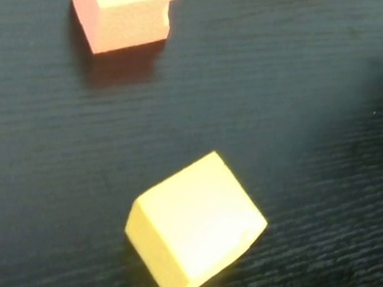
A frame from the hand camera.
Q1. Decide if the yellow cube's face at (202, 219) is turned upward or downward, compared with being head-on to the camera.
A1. upward

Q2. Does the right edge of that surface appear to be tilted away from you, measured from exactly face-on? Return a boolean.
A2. true

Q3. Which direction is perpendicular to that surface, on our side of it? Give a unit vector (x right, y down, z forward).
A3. [0.19, -0.43, -0.88]

